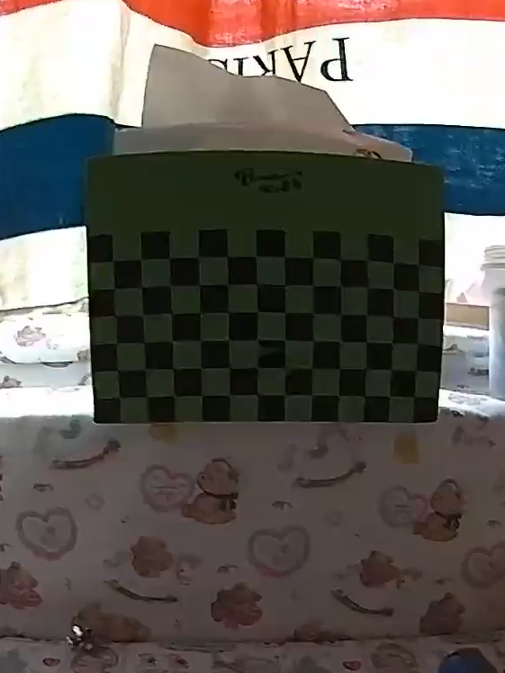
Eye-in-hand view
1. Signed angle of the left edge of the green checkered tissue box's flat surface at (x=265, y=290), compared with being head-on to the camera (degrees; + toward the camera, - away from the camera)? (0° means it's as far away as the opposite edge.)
5
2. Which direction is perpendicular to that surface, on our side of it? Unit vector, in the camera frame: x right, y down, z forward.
x=0.07, y=0.08, z=-0.99
